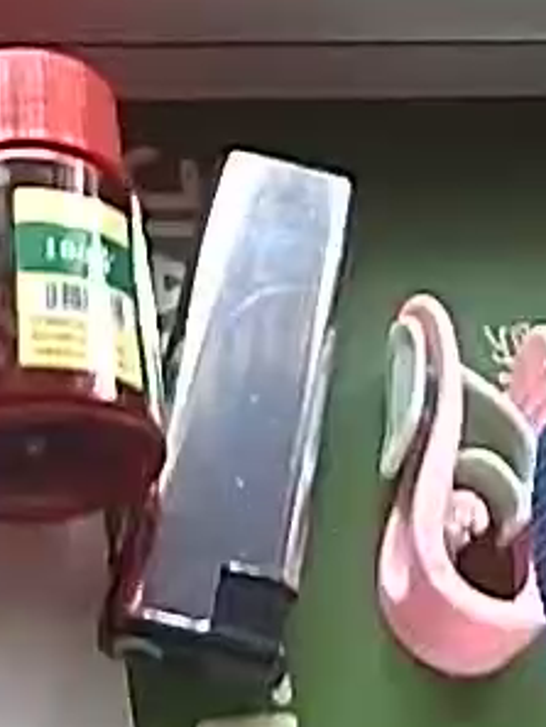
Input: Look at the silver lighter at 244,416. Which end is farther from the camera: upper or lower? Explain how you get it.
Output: Ends: lower 203,674; upper 284,157
Axis, upper to lower (right, down, forward): x=-0.12, y=0.84, z=-0.53
Result: Upper.
